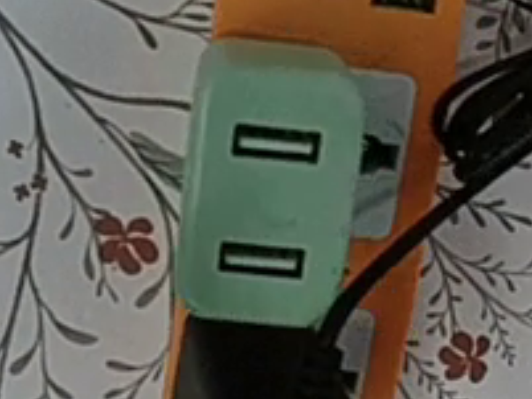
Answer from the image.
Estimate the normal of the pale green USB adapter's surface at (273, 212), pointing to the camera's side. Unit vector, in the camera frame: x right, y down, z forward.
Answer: (0.03, 0.32, -0.95)
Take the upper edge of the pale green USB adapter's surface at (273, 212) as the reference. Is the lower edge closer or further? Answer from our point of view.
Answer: Further.
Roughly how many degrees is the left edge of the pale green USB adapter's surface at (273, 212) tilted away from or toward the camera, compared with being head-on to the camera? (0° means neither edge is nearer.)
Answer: 3 deg toward the camera.
